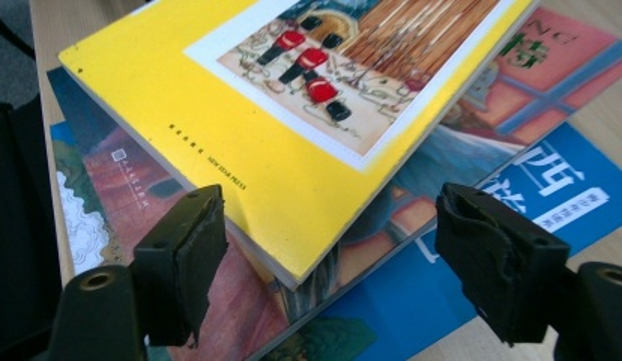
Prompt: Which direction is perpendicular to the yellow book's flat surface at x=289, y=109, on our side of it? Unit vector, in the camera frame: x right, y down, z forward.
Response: x=0.00, y=-0.45, z=-0.89

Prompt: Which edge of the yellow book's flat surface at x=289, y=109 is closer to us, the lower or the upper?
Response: The lower edge

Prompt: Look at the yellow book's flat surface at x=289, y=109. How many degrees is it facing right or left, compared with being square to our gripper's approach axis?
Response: 3° left

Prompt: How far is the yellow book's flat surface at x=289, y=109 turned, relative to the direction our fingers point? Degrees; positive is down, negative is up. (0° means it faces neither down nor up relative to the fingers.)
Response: -45

